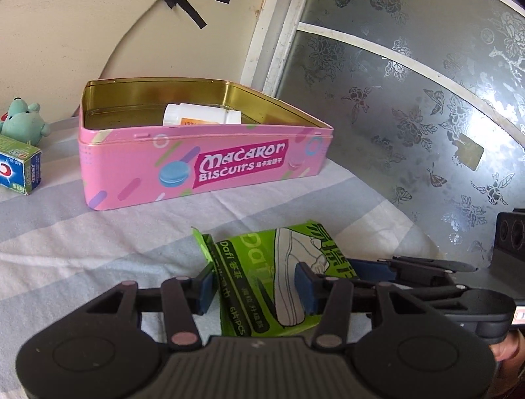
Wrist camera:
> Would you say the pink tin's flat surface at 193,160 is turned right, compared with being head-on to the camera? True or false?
true
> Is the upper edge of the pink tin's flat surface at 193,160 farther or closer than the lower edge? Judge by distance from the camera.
closer
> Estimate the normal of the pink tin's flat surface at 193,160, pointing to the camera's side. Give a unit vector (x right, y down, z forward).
x=0.58, y=0.56, z=-0.59
